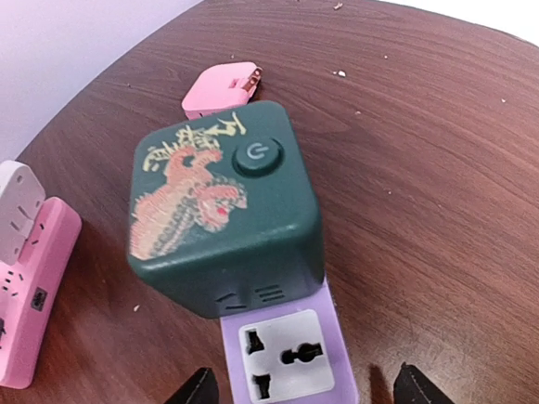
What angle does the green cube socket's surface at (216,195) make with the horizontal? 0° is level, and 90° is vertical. 6°
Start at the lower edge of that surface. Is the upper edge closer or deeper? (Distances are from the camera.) deeper
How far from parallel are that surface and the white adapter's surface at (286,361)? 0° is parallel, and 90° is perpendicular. 5°
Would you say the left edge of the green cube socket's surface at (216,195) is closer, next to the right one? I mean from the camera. no
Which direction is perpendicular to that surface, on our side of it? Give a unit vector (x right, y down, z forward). [-0.16, -0.53, -0.83]
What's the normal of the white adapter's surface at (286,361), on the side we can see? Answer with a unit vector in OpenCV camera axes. [-0.24, -0.55, -0.80]
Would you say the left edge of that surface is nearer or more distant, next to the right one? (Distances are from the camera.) more distant
